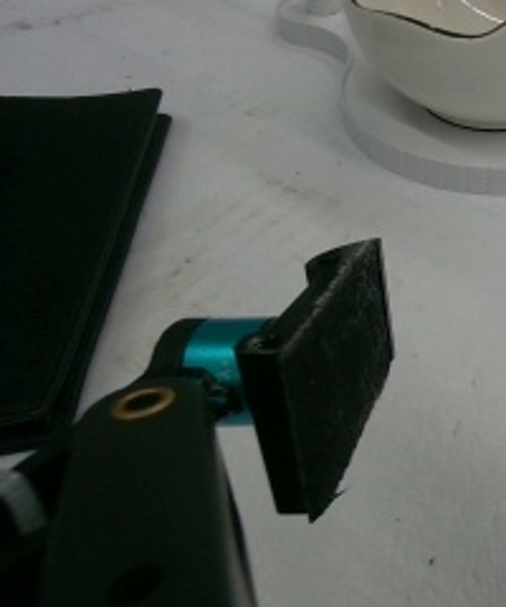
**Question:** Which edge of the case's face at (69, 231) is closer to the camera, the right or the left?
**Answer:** right

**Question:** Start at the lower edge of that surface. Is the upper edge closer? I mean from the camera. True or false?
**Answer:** false

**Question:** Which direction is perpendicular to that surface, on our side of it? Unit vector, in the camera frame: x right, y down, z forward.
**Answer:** [-0.29, -0.66, -0.70]

